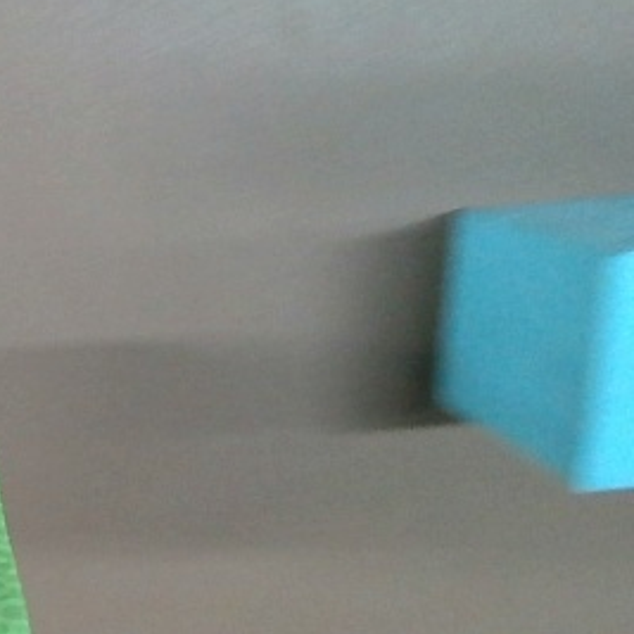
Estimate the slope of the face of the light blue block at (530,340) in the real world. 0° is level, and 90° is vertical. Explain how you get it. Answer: Normal (right, down, forward): (-0.91, 0.04, -0.40)
Up: (0.41, 0.27, -0.87)
Result: 90°
